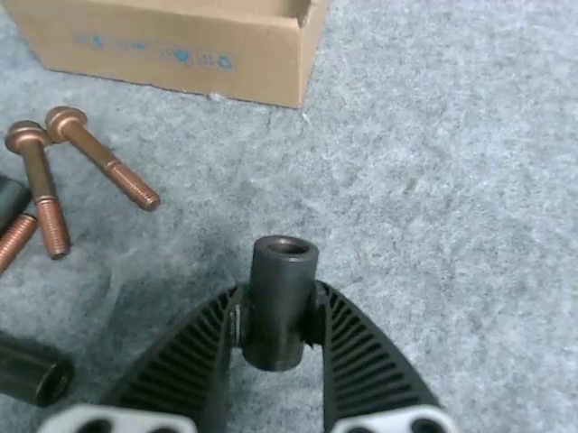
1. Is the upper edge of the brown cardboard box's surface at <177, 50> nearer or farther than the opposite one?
Nearer
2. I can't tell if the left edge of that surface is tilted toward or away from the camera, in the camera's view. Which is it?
Away from the camera
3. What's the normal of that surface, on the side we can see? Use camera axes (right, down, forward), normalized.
x=-0.22, y=0.87, z=-0.45
